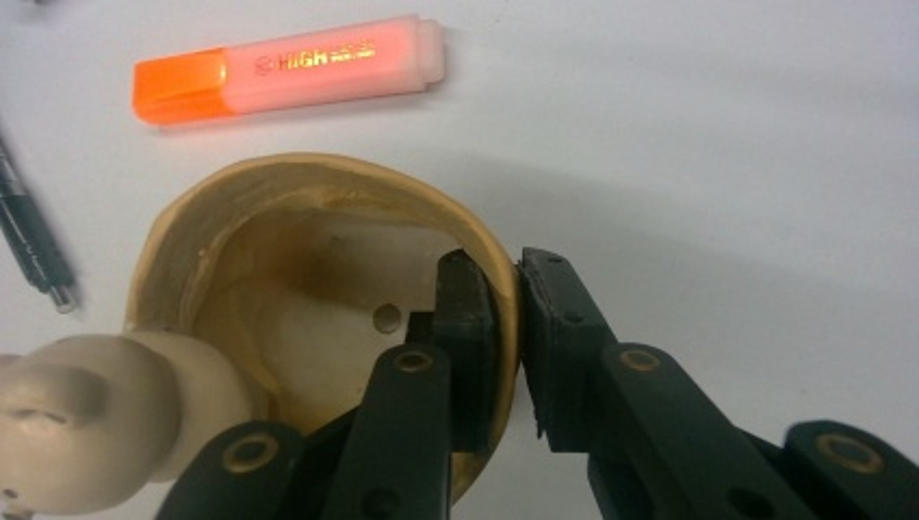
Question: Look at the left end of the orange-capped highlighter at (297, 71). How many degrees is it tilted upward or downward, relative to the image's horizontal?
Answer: Down by 8°

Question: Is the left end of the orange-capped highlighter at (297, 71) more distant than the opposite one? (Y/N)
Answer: Y

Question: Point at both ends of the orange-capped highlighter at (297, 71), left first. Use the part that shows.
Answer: (128, 95) and (443, 51)

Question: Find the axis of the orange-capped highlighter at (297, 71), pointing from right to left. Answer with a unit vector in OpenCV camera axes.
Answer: x=-0.98, y=0.04, z=0.20

